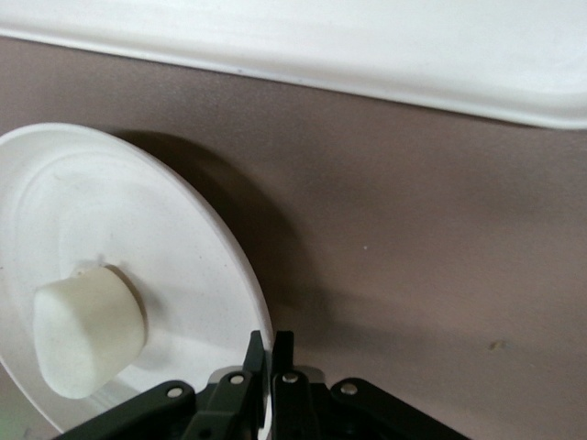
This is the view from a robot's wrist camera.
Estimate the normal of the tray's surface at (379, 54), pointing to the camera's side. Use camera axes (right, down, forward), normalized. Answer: x=-0.33, y=0.27, z=-0.90
